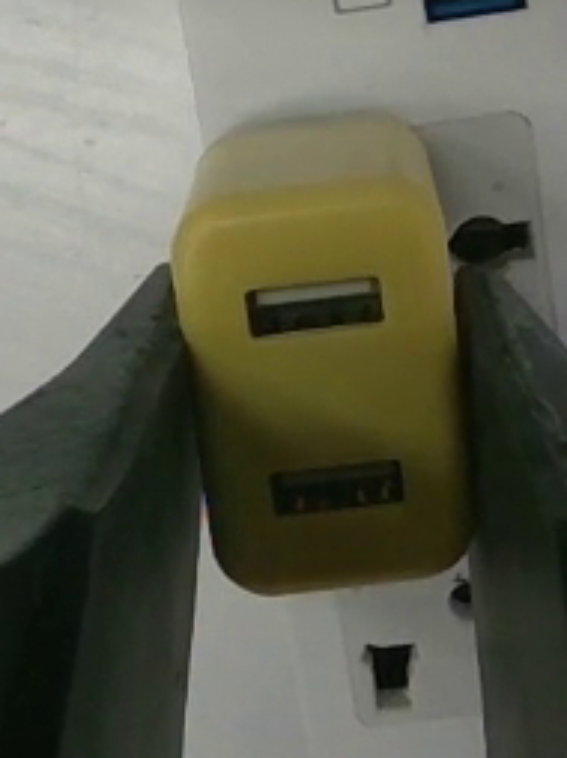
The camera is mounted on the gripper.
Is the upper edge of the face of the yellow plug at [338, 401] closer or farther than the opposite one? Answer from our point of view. Closer
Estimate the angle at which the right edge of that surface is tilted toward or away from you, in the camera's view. 0°
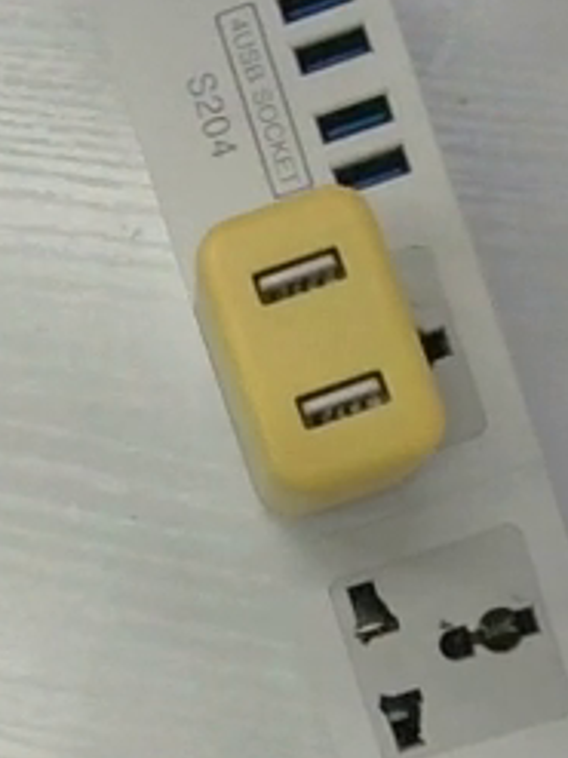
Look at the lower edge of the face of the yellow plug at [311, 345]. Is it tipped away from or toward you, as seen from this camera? Toward
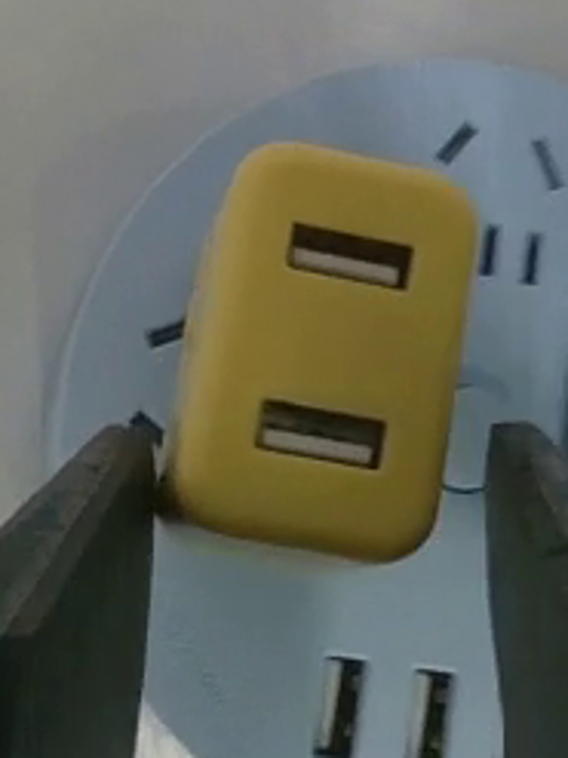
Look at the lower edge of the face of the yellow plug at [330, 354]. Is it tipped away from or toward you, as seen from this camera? Toward
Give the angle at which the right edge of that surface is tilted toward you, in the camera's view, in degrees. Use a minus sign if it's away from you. -11
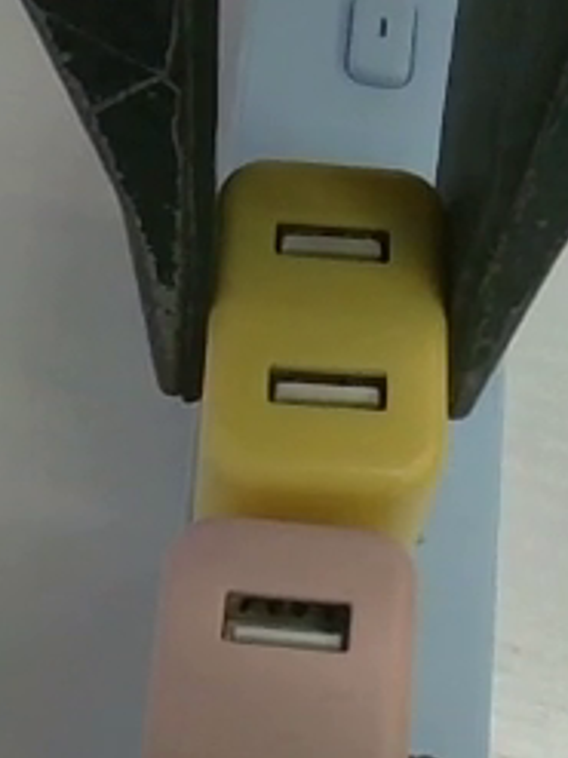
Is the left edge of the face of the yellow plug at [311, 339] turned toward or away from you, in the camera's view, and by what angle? 5° toward
